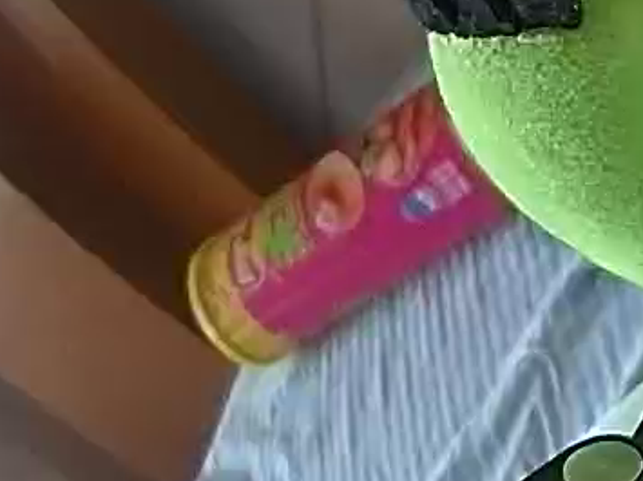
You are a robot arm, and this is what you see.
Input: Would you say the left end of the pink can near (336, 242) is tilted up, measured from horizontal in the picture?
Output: no
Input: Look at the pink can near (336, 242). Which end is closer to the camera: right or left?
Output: right
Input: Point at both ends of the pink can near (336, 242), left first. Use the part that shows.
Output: (202, 333) and (474, 153)
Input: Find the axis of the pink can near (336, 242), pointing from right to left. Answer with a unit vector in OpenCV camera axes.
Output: [-0.63, 0.40, 0.66]
